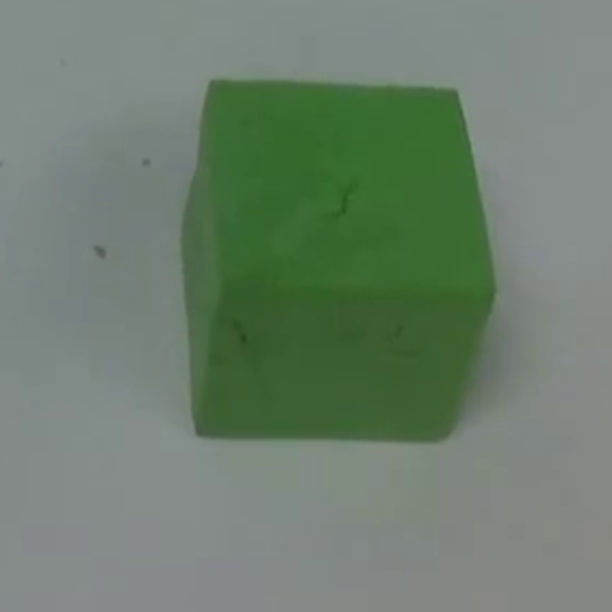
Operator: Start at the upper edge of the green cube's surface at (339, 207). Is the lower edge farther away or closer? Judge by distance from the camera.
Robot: closer
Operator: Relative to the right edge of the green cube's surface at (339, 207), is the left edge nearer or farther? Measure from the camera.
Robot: nearer
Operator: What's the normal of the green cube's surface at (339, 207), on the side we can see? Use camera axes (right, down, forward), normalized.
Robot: (0.15, -0.57, -0.81)
